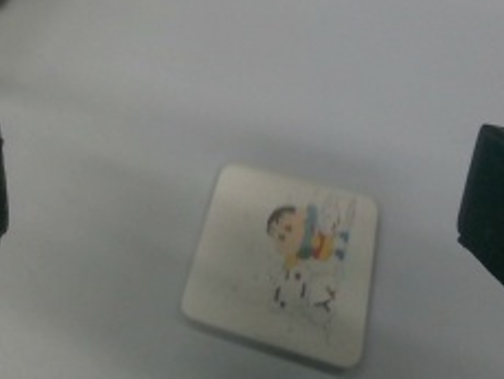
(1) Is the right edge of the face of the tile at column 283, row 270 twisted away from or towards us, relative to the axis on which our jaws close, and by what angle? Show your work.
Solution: Normal (right, down, forward): [0.03, -0.38, -0.92]
Line between the fingertips: [0.99, -0.01, 0.15]
Result: Towards us by 6°
